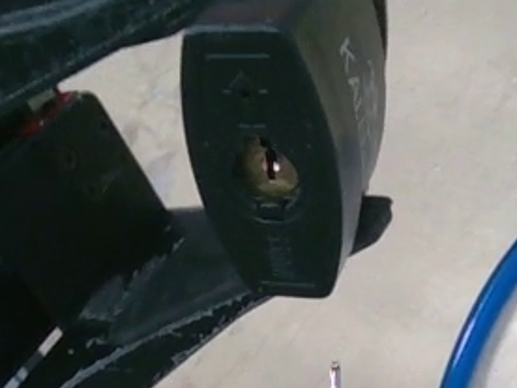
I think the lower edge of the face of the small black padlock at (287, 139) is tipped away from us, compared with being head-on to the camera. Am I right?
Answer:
Yes
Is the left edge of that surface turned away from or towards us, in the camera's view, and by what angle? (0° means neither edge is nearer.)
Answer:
Away by 17°
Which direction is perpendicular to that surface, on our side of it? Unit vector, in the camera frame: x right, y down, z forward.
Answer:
(-0.28, 0.54, -0.79)
